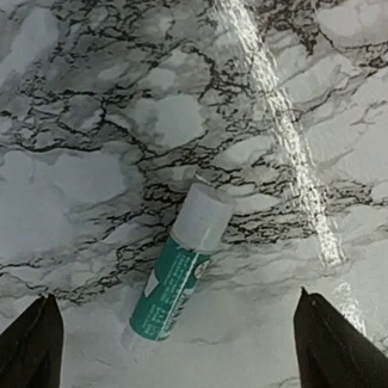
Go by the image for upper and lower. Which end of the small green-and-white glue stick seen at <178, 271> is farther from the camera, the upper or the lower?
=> The lower end
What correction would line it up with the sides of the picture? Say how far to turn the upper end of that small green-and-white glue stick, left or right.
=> Turn it 28 degrees left
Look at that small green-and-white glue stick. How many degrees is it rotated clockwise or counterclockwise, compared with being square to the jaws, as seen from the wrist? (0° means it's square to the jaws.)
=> 27 degrees clockwise
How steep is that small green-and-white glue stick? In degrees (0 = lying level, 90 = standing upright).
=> 1 degree
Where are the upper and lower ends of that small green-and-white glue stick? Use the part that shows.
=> <218, 191> and <135, 351>
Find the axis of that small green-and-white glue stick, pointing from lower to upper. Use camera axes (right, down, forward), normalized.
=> [0.42, -0.88, -0.23]
